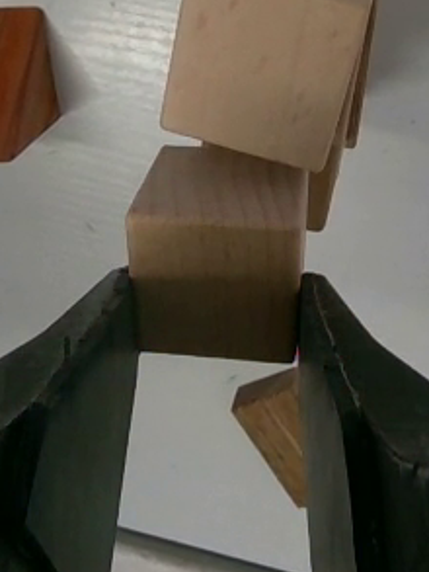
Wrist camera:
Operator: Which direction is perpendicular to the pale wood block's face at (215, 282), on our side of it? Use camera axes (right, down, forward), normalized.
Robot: (-0.15, 0.57, -0.81)
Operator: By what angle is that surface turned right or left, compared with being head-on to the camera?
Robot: 11 deg left
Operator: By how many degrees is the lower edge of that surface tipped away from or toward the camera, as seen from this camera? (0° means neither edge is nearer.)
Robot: 35 deg away
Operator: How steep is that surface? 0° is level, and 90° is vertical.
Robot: 5 deg
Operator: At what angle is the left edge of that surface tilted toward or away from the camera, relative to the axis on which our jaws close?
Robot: 6 deg away
